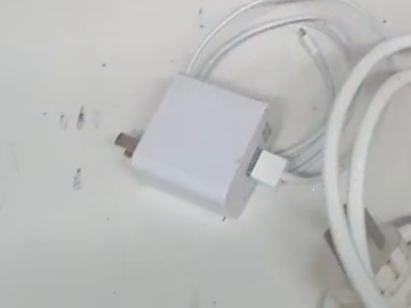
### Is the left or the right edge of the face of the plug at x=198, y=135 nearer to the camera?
The right edge

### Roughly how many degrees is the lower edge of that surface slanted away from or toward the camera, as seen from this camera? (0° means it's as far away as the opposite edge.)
27 degrees toward the camera

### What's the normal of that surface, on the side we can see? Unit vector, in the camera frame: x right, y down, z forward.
[-0.27, -0.41, -0.87]

